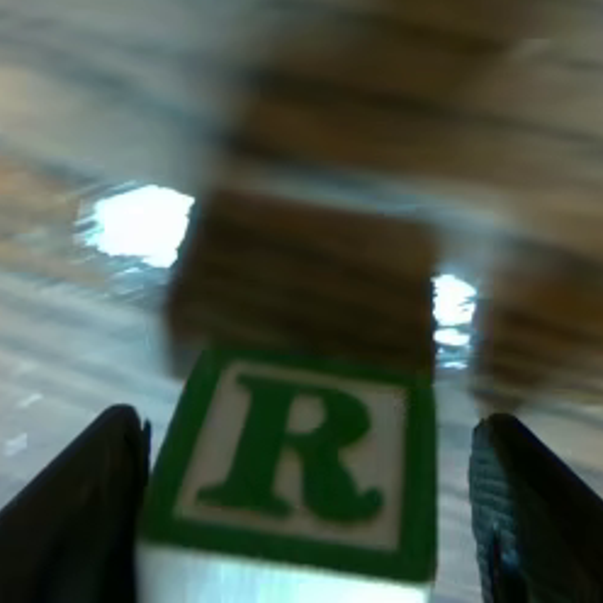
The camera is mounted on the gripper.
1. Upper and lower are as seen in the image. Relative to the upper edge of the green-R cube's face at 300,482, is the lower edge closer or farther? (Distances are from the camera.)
closer
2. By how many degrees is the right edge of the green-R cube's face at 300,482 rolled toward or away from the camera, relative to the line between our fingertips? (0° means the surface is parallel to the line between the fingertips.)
2° away from the camera
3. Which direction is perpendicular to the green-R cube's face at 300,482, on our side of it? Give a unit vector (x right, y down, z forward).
x=0.02, y=-0.73, z=-0.68
